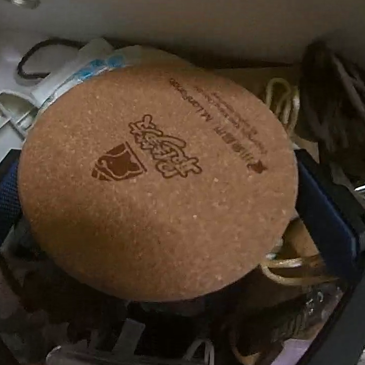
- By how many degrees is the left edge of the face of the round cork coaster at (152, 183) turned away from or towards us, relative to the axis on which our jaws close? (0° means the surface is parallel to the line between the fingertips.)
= 0 degrees.
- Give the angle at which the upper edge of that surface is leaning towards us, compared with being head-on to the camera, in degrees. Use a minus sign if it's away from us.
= -17
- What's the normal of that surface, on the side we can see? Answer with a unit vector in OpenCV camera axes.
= [0.10, -0.30, -0.95]
